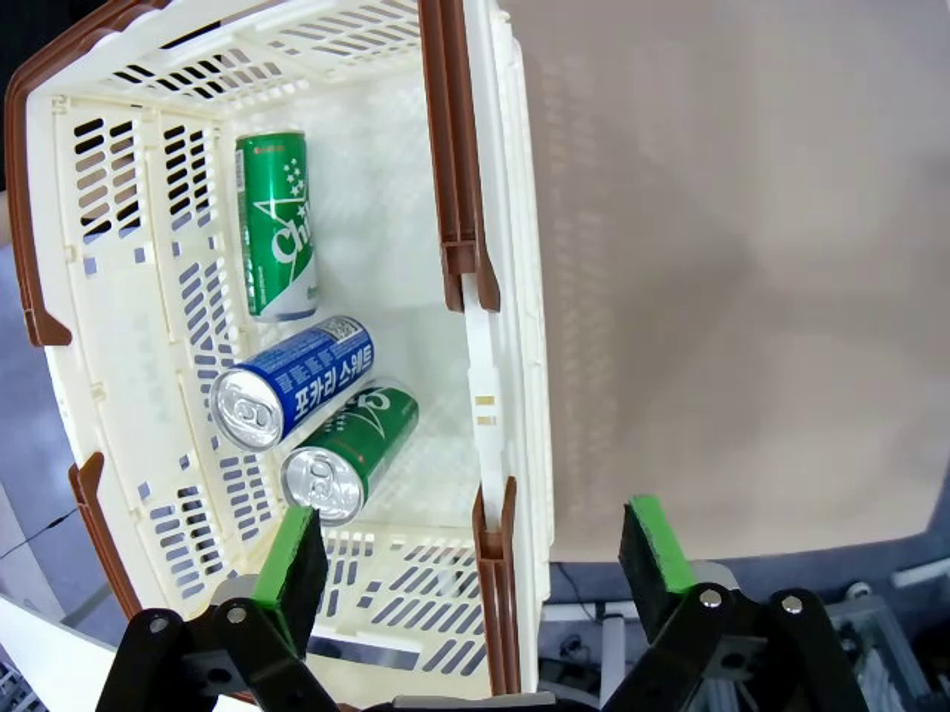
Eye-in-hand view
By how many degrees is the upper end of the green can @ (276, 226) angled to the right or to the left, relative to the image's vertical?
to the left by 4°
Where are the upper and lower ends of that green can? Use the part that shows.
(272, 132) and (284, 320)
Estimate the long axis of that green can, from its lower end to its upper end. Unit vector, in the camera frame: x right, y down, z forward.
(-0.05, -0.98, -0.22)
